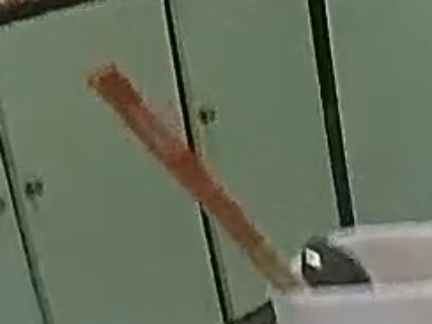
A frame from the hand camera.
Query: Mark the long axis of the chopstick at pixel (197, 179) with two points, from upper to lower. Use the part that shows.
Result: (99, 67) and (296, 292)
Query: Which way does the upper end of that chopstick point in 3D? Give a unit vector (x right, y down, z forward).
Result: [-0.63, -0.73, -0.25]
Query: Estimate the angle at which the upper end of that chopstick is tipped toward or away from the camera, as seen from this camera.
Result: 15° toward.
